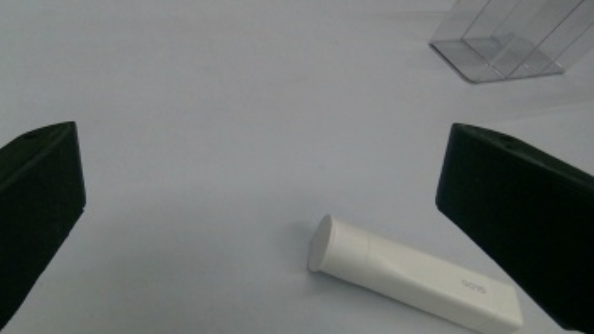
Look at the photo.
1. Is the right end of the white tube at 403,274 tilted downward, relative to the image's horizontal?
yep
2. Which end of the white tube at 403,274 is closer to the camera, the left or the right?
left
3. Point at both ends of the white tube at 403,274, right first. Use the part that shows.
521,322 and 312,237
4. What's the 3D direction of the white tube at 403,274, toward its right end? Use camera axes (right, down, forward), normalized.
(0.91, 0.37, 0.20)
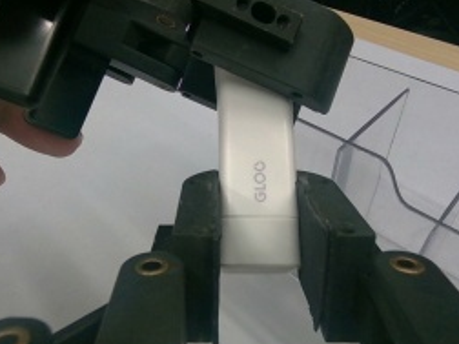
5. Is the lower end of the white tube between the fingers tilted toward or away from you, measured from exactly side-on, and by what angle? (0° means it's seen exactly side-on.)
16° toward
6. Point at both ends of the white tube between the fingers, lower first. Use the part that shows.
262,271 and 251,66
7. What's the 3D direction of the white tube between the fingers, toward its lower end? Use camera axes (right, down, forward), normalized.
(0.03, 0.97, -0.26)
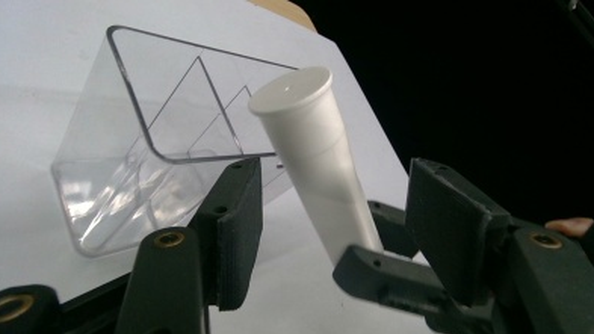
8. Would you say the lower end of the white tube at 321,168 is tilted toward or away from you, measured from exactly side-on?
away
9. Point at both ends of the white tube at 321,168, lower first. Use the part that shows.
361,258 and 281,76
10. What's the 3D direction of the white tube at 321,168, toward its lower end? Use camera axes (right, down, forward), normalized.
(0.37, 0.73, 0.58)
